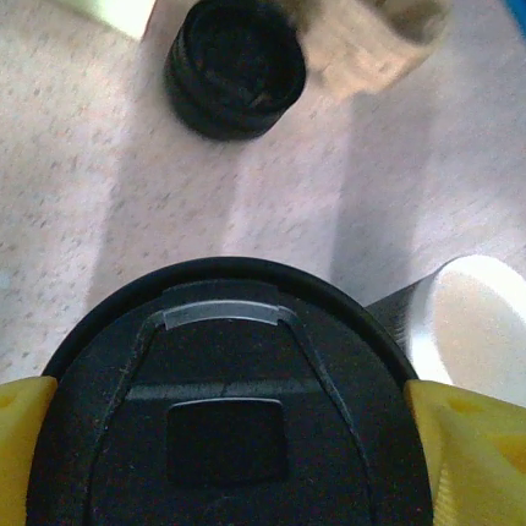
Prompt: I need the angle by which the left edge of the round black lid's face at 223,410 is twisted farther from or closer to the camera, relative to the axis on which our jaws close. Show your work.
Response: Normal (right, down, forward): (0.11, -0.41, -0.90)
Line between the fingertips: (1.00, 0.00, 0.06)
Result: Closer to the camera by 3°.

